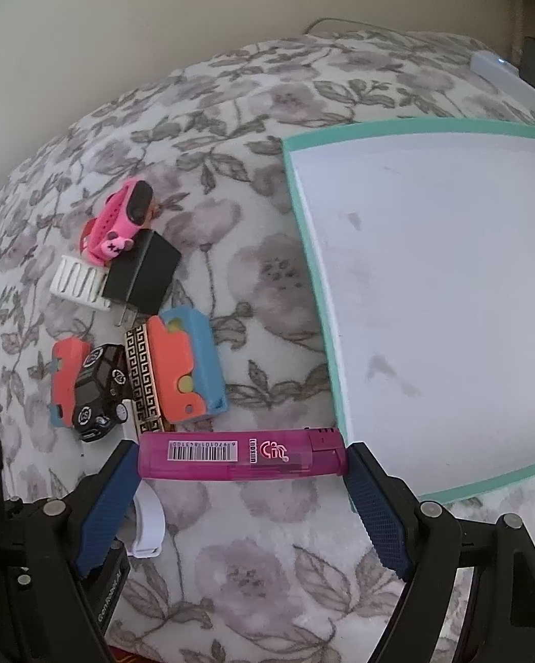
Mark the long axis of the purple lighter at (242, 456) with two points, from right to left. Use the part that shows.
(346, 450) and (138, 455)
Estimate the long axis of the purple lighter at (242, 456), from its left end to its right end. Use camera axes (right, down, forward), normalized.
[1.00, -0.03, 0.07]
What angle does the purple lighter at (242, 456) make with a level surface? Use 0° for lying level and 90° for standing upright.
18°
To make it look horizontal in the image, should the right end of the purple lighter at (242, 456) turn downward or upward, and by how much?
Turn it down by 1°
